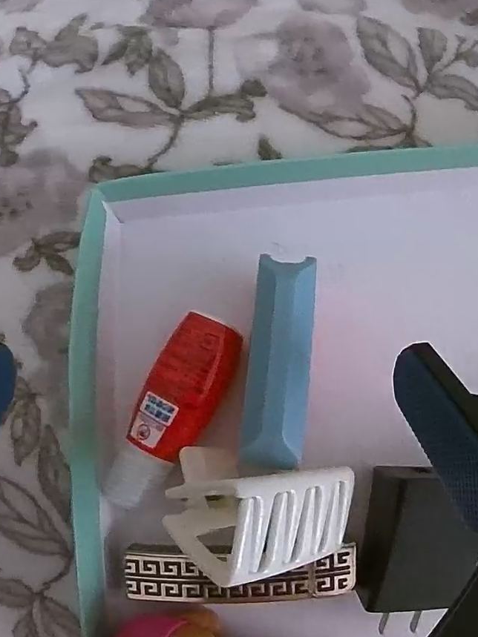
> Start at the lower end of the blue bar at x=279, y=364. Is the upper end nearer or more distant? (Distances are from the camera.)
More distant.
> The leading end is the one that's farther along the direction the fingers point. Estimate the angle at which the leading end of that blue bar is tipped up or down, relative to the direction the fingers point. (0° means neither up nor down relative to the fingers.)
48 degrees up.
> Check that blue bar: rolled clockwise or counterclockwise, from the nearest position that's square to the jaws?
Clockwise.
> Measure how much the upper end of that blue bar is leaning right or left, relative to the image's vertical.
5 degrees right.
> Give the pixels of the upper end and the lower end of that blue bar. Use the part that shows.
x=286, y=255 and x=269, y=472
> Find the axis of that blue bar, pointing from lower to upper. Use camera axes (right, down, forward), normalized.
[0.09, -0.97, 0.24]
